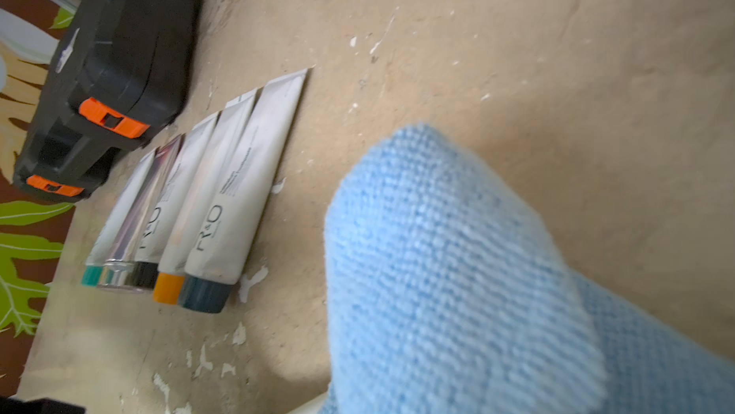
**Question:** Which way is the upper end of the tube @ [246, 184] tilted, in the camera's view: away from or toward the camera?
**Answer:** Away from the camera

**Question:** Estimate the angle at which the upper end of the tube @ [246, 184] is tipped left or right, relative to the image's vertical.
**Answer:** Right by 21 degrees

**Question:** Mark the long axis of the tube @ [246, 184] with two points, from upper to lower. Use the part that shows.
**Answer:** [294, 60] and [198, 311]

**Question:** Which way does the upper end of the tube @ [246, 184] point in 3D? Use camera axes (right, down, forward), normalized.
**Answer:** [0.27, -0.91, 0.31]

